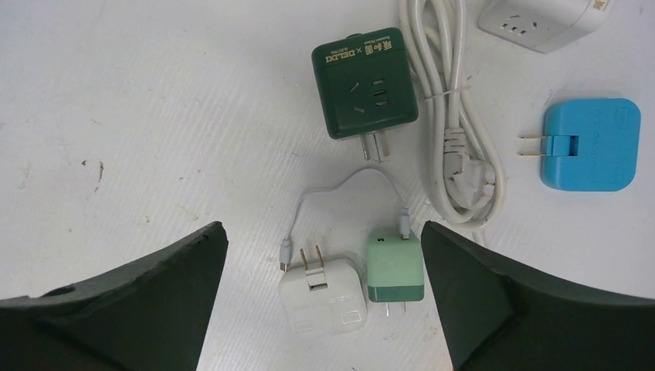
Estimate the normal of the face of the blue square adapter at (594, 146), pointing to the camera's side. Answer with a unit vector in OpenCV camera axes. x=-0.15, y=0.11, z=-0.98
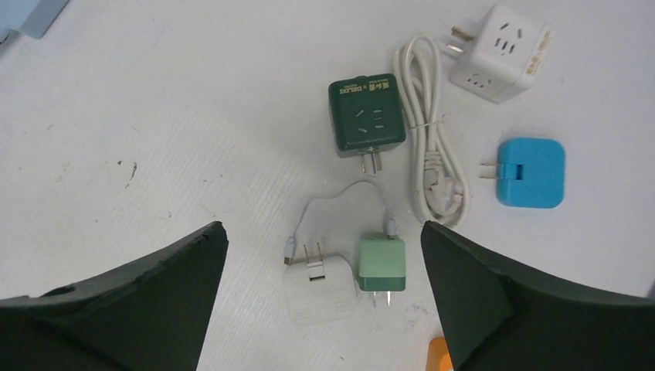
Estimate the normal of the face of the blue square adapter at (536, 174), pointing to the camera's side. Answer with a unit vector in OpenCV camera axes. x=-0.08, y=-0.04, z=-1.00
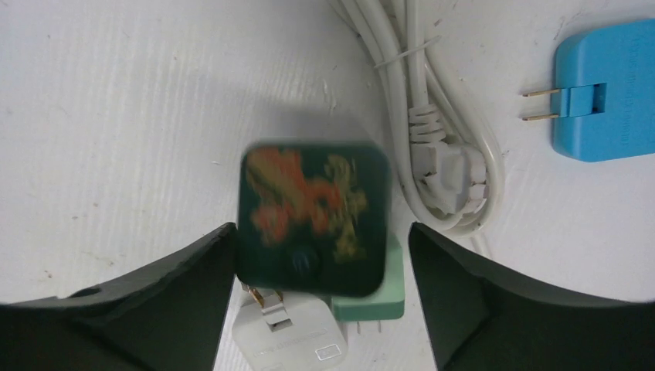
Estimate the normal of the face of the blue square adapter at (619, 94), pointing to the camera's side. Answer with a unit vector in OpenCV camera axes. x=-0.09, y=0.29, z=-0.95
